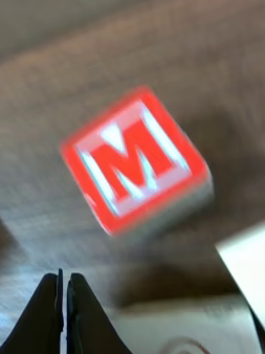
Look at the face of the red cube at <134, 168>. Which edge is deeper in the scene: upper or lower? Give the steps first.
Normal (right, down, forward): [-0.23, -0.21, -0.95]
Result: The upper edge
